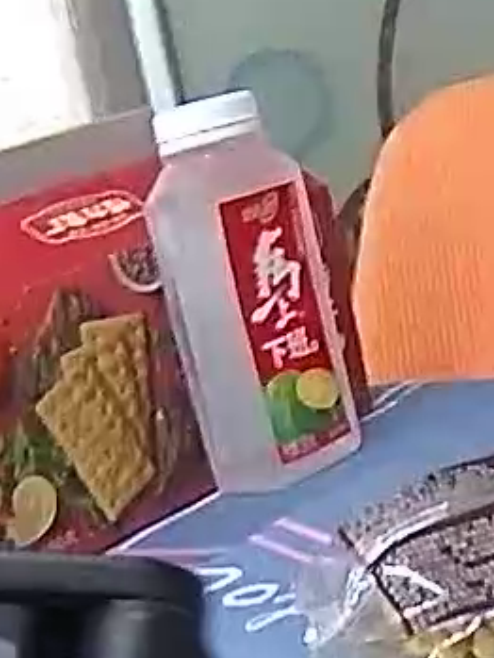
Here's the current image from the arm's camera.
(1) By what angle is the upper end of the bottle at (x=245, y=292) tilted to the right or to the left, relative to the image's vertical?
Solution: To the left by 13°
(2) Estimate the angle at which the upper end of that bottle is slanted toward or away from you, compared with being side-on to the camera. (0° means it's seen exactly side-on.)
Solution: Toward me by 4°
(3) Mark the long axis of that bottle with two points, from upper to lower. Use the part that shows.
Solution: (x=203, y=102) and (x=291, y=483)
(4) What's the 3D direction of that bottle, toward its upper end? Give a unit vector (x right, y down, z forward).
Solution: x=-0.24, y=-0.97, z=-0.10
